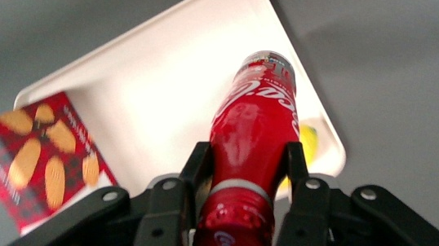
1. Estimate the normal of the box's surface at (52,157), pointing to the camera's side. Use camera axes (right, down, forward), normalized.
[0.81, -0.37, -0.45]
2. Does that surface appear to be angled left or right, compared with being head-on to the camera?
Right
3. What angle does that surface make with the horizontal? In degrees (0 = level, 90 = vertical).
86°
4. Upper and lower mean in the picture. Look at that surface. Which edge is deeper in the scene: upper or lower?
The upper edge
